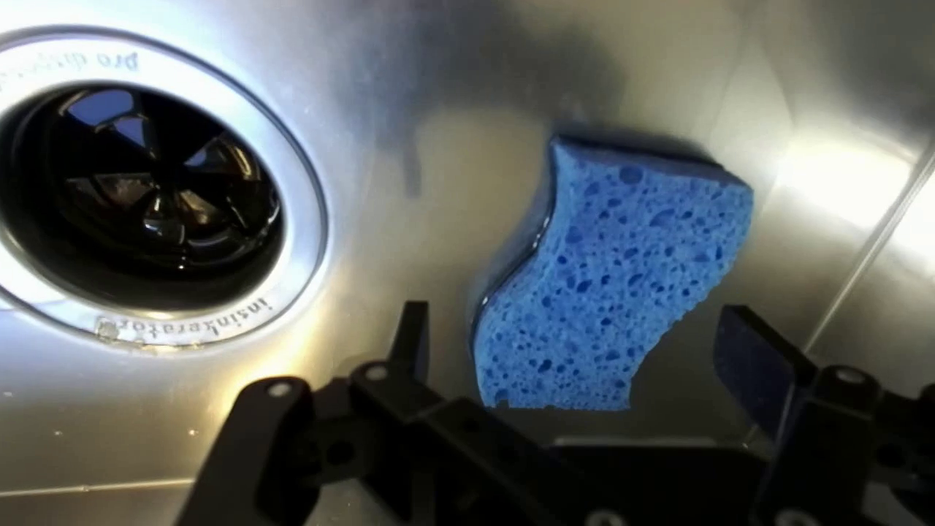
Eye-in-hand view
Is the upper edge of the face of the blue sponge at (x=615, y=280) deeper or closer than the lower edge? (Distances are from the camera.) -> closer
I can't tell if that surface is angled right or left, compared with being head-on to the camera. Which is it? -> right
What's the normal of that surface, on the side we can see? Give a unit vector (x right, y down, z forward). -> x=0.11, y=0.57, z=-0.81
